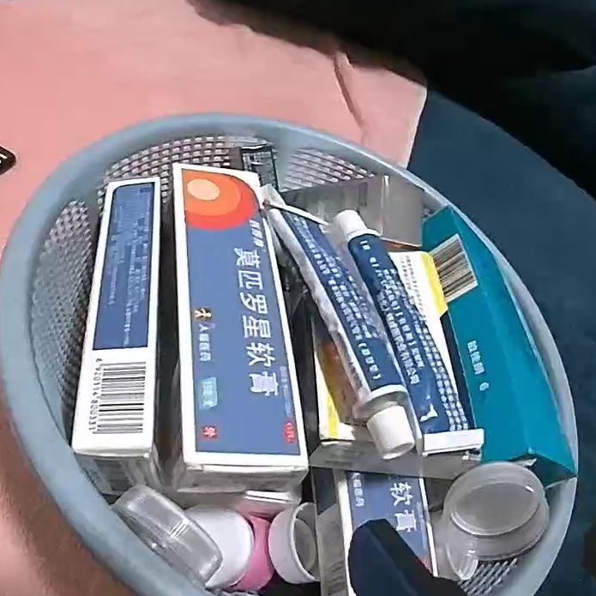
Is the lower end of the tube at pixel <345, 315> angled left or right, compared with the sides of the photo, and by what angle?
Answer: right by 26°
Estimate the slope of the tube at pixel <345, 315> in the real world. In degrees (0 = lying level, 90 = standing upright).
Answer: 7°
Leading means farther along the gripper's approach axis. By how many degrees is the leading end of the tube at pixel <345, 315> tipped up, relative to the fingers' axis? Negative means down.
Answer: 43
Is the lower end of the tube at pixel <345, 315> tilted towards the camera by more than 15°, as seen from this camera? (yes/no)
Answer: yes
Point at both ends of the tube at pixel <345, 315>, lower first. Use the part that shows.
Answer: <407, 452> and <273, 183>
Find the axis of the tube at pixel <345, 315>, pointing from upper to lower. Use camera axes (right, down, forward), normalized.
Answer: [0.35, 0.76, -0.55]
